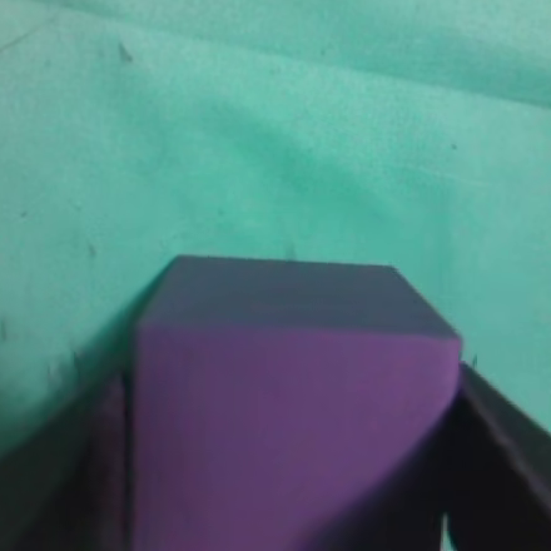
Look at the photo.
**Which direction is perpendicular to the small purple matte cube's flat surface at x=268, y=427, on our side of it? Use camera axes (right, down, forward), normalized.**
x=0.02, y=0.20, z=-0.98

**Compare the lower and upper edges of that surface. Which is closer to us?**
the upper edge

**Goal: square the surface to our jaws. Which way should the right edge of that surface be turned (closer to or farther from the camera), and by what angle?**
turn it 1 deg closer to the camera

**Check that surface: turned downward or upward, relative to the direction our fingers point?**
upward

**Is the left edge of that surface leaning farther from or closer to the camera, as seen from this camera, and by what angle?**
1 deg closer to the camera

